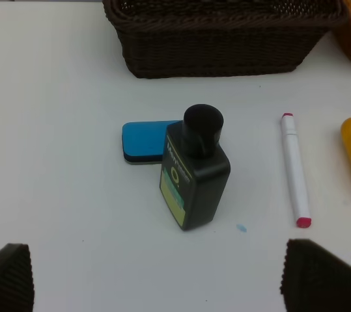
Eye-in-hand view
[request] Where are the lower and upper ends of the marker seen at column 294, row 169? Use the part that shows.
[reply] column 303, row 228 and column 286, row 113
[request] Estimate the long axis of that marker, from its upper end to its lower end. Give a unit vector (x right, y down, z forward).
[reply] (-0.06, 0.79, -0.60)
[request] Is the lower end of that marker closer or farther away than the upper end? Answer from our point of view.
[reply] Closer
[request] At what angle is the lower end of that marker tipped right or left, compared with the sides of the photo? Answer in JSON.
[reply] {"direction": "right", "degrees": 8}
